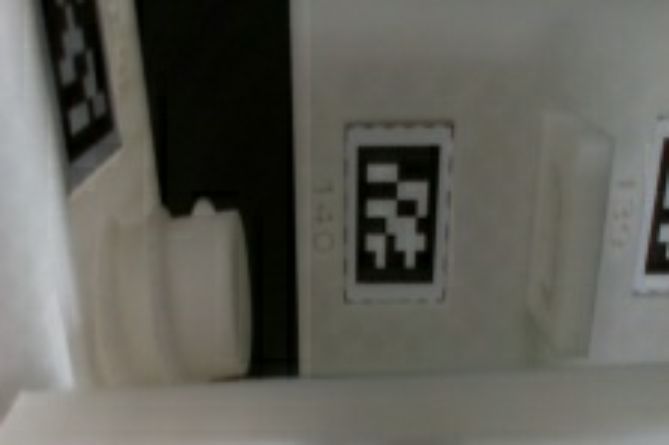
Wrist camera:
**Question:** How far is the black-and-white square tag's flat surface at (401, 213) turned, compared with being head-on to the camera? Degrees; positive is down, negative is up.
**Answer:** 15

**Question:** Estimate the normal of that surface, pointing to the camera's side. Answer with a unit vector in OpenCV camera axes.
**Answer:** [0.00, 0.27, -0.96]

